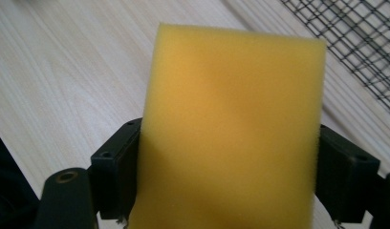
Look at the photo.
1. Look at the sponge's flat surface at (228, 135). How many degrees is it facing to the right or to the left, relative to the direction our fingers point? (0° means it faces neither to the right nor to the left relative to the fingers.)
Left by 4 degrees.
